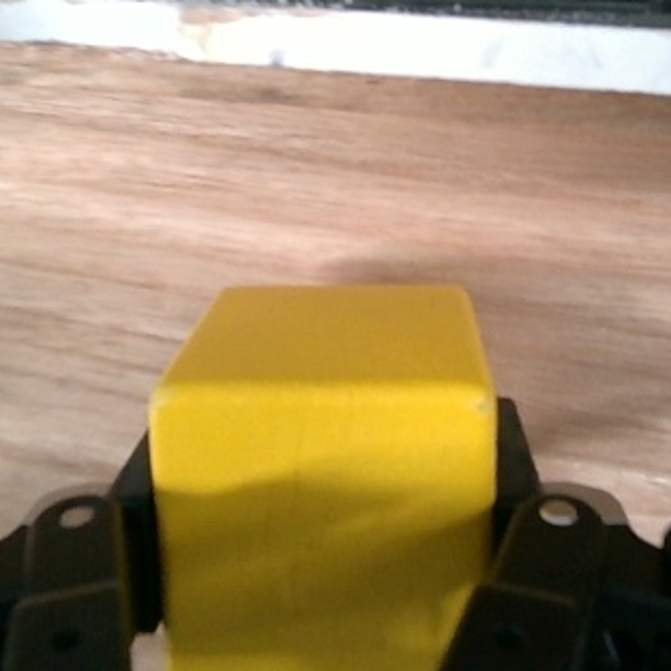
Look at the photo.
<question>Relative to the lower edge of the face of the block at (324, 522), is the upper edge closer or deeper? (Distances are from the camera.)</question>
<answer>Closer.</answer>
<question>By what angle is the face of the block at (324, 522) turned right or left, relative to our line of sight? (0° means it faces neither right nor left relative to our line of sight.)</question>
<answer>Left by 3 deg.</answer>
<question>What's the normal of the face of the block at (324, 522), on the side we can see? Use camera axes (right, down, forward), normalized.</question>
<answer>[-0.03, 0.34, -0.94]</answer>
